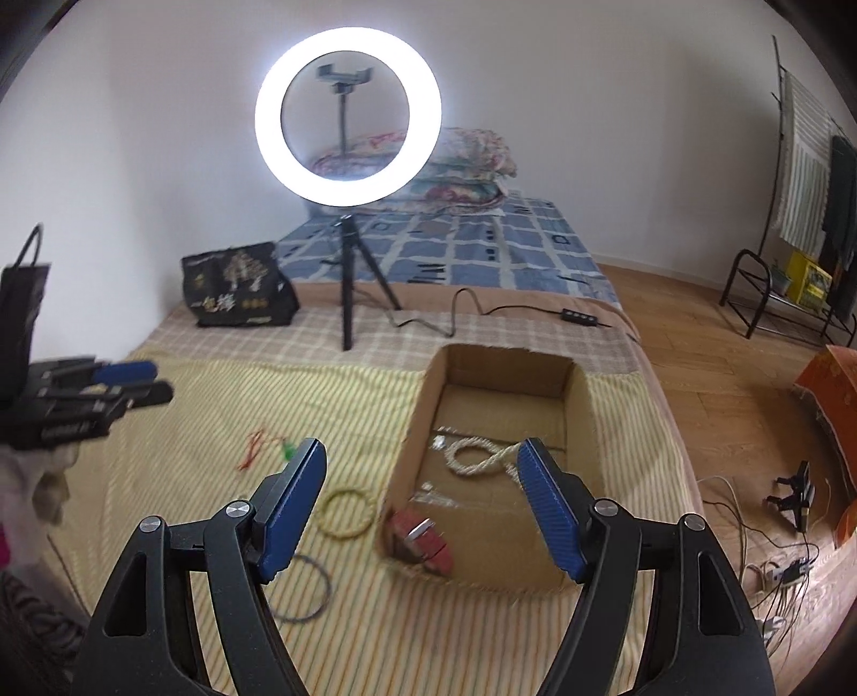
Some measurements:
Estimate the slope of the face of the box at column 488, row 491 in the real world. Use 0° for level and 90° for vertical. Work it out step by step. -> Normal (right, down, forward): x=-0.04, y=-0.78, z=-0.62
Up: x=-0.02, y=-0.78, z=-0.62
Result: 1°
